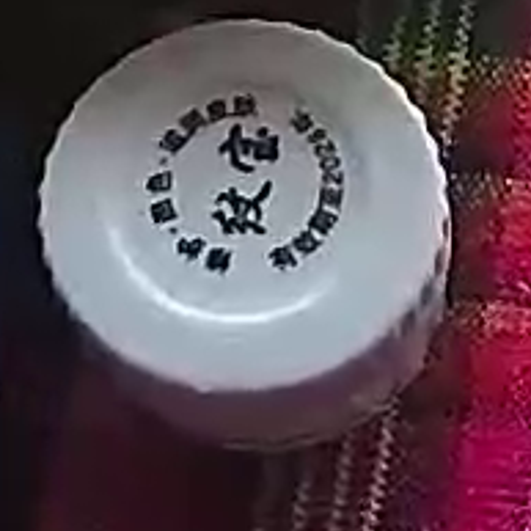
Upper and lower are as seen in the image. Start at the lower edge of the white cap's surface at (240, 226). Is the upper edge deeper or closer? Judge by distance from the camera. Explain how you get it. Normal (right, down, forward): (-0.08, -0.27, -0.96)
Result: Deeper.
